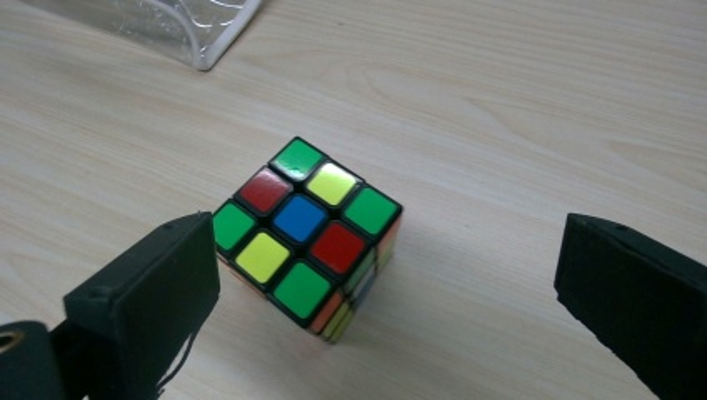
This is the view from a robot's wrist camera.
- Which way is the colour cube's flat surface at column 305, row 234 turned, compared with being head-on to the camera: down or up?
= Up
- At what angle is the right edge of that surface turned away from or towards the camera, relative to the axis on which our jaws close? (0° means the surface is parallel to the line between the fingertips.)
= Away from the camera by 1°
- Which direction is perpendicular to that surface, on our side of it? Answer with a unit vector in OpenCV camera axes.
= x=0.03, y=-0.48, z=-0.88
